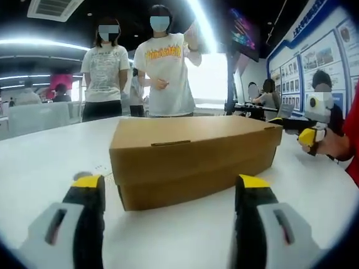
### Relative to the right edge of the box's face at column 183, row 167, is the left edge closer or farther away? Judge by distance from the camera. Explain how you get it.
Normal (right, down, forward): (0.36, 0.36, -0.86)
Result: Closer

